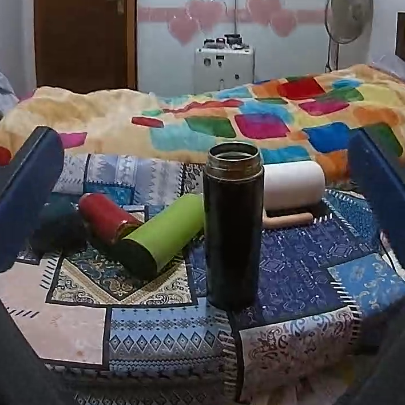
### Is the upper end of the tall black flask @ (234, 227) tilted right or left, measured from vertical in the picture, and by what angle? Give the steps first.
Ends: upper (236, 142); lower (230, 310)
Result: right by 2°

